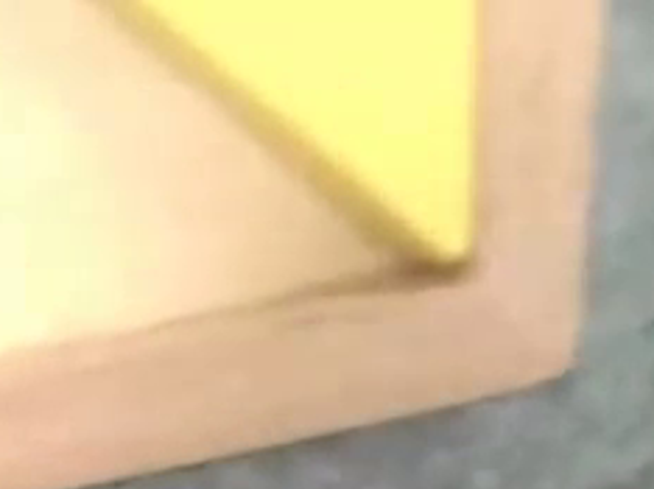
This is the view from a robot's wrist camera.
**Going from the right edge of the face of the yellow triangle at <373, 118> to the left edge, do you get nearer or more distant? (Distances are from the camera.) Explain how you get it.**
Normal (right, down, forward): x=0.44, y=0.21, z=-0.87
Result: Nearer

